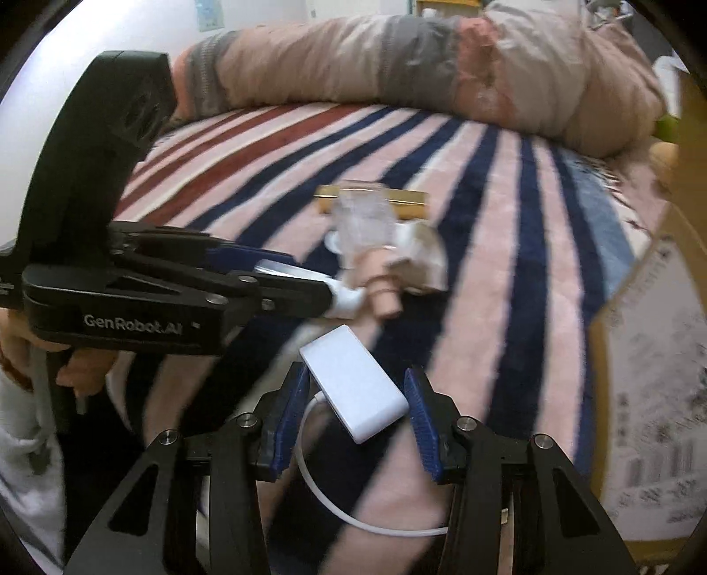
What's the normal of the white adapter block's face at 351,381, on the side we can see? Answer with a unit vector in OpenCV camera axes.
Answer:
[-0.09, -0.68, -0.73]
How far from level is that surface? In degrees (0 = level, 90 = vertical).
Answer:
4°
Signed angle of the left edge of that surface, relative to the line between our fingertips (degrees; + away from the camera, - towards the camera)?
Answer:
6
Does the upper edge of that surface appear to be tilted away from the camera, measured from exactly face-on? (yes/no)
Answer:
Yes
